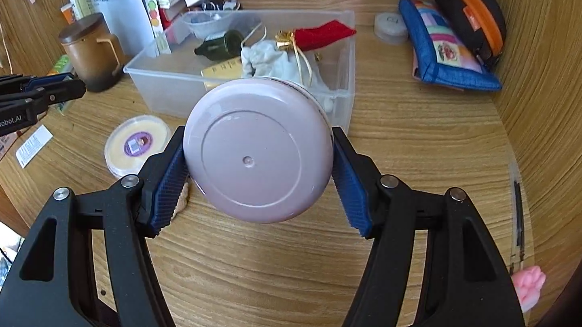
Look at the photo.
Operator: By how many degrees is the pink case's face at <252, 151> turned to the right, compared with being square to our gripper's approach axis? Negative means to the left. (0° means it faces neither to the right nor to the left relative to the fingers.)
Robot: -17
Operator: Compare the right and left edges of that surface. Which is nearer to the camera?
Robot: right
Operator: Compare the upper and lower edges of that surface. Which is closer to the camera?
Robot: upper
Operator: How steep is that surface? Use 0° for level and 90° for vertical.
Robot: 52°
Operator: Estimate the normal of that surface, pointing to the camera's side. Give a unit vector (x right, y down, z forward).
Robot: [-0.16, 0.34, -0.93]
